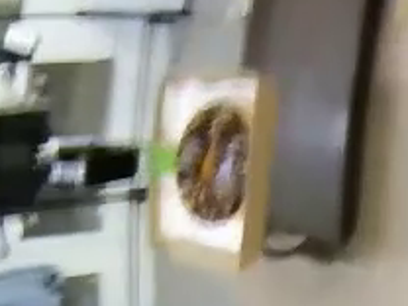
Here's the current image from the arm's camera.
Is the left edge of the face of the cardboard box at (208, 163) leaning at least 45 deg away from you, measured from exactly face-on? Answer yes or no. Yes.
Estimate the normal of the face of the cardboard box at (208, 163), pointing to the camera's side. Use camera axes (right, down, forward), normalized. (-0.81, -0.08, -0.58)
